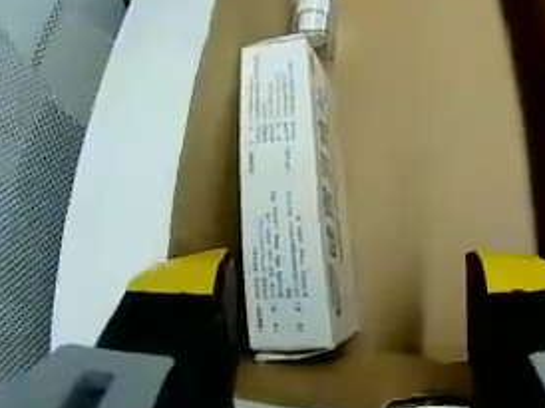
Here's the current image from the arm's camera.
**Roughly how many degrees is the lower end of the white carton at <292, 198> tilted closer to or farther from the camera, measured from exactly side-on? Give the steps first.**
Ends: lower <307, 358>; upper <285, 36>
Axis, upper to lower (right, down, forward): (0.04, 0.98, -0.22)
Result: Closer by 15 deg.

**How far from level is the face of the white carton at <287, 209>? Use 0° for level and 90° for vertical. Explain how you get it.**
Normal (right, down, forward): (-0.23, -0.22, -0.95)
Up: (-0.31, -0.21, -0.93)
Result: 5 deg.

